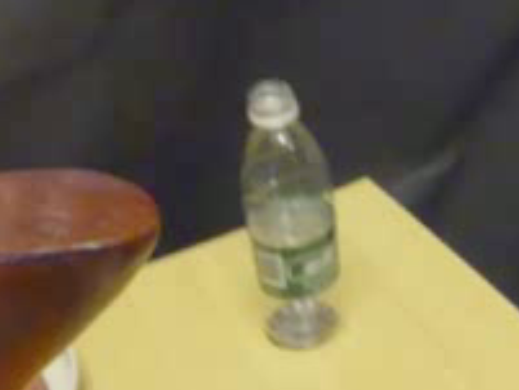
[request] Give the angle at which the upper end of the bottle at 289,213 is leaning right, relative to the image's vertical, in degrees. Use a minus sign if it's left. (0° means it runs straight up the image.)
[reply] -7
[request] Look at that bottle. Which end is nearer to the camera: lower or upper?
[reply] Upper
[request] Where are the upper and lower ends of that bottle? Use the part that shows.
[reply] 268,80 and 301,347
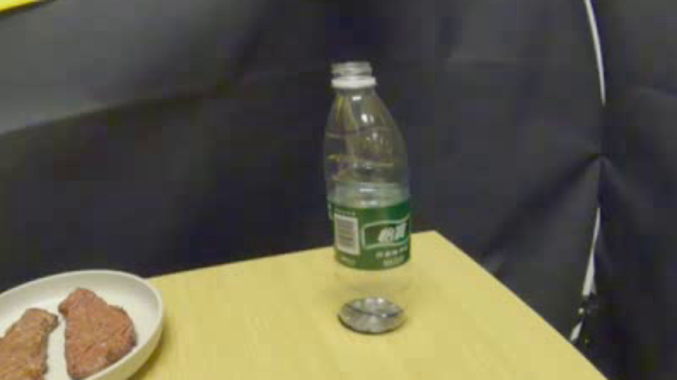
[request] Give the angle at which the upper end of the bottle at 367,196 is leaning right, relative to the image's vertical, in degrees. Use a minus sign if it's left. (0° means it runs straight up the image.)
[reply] -5
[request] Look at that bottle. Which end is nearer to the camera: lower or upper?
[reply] Upper
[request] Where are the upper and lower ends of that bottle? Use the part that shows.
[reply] 348,61 and 371,333
